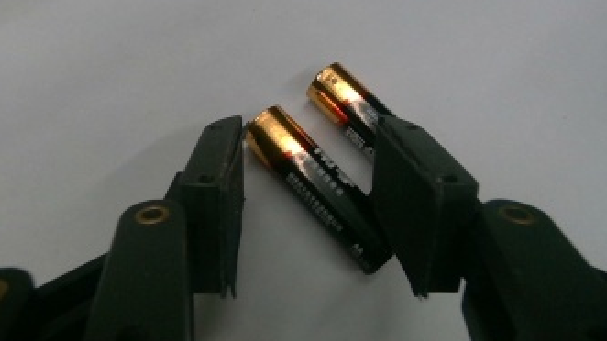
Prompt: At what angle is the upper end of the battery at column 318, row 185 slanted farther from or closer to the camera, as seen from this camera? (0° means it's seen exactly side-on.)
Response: 3° farther

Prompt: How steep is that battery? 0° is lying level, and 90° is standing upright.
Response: 3°

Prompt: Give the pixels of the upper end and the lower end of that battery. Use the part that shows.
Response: column 258, row 114 and column 384, row 263

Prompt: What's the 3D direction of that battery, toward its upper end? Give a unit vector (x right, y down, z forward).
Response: (-0.64, -0.76, 0.10)

